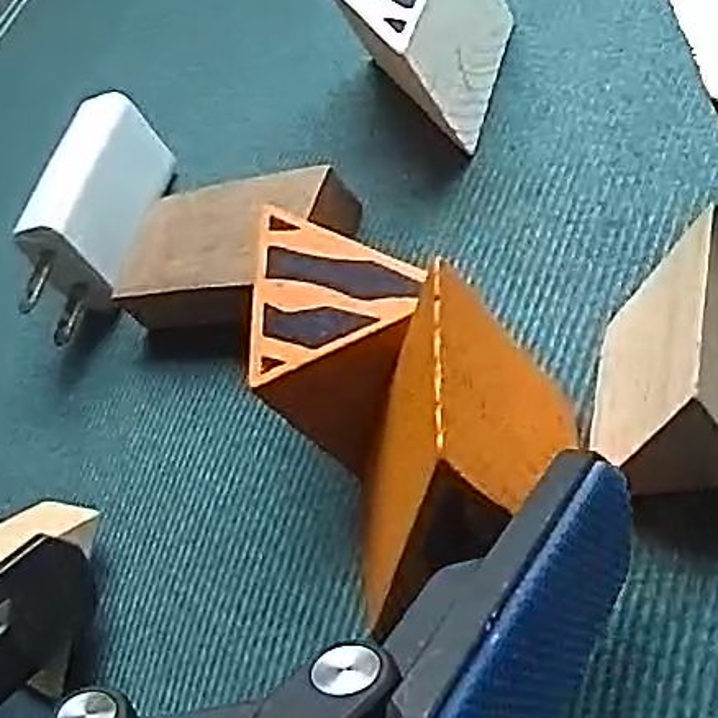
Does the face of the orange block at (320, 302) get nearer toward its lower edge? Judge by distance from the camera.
yes

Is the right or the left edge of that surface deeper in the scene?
the left edge

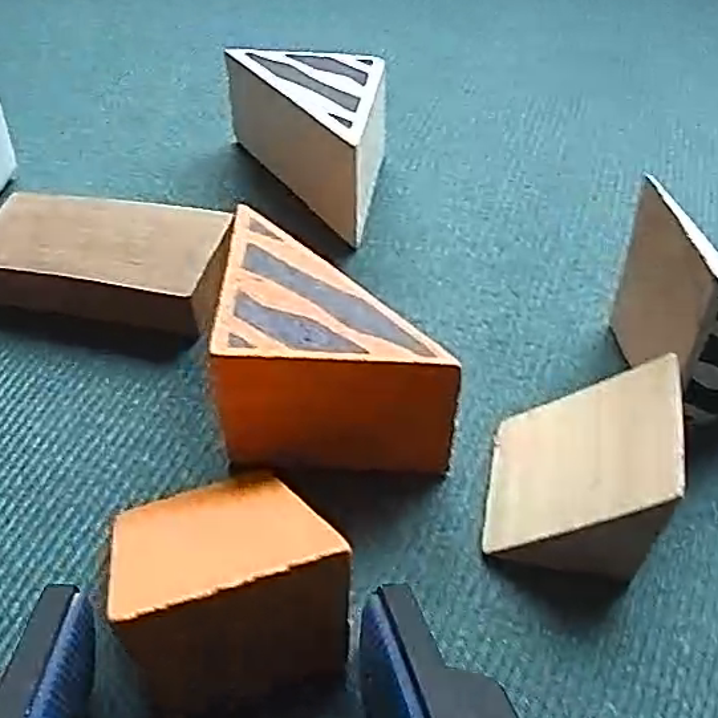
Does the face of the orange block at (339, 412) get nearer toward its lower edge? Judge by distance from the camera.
no

